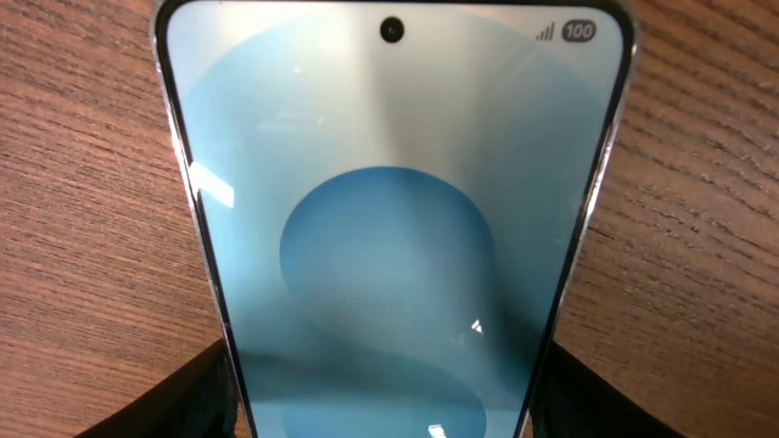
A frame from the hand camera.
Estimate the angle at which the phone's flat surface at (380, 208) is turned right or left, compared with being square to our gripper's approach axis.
0 degrees
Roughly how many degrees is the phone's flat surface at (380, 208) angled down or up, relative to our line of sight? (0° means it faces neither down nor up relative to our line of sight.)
22 degrees down
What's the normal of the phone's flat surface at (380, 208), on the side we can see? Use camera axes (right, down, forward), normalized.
x=0.00, y=0.39, z=-0.92
